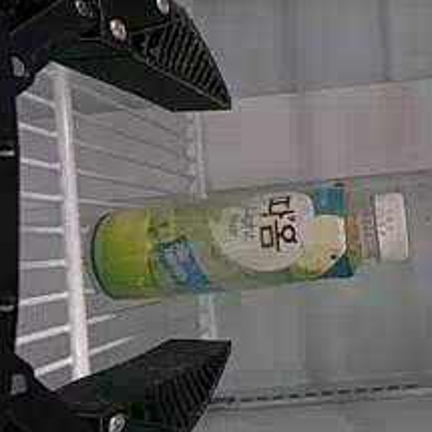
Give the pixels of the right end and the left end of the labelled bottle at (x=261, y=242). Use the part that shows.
(x=407, y=231) and (x=87, y=256)

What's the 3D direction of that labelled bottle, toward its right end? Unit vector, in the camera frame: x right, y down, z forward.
(0.94, -0.08, -0.33)

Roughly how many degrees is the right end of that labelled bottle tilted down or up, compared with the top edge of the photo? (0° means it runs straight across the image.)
up by 5°

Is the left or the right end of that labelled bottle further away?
the left end

